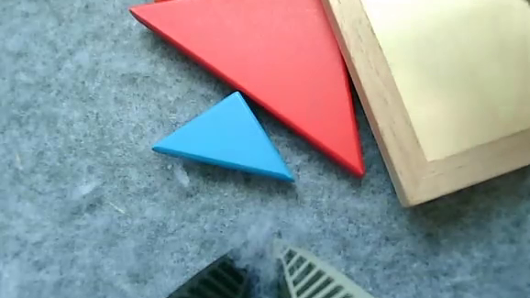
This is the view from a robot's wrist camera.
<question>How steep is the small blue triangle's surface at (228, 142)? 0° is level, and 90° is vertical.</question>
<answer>2°</answer>
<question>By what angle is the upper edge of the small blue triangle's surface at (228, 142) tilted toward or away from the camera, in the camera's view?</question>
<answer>Away by 12°</answer>
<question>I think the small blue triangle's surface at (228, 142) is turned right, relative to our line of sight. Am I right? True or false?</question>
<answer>False</answer>
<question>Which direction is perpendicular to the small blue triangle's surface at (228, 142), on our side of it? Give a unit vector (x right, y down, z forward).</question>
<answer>[-0.16, -0.19, -0.97]</answer>
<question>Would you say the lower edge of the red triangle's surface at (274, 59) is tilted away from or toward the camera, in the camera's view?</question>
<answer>Toward</answer>
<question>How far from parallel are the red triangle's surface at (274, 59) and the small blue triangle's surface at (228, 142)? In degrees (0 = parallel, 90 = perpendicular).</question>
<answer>1°</answer>
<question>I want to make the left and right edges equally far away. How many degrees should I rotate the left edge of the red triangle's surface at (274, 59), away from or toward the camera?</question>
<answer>Turn it toward the camera by 7°</answer>
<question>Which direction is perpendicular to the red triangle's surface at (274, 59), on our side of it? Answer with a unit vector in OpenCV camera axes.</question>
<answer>[-0.14, -0.19, -0.97]</answer>
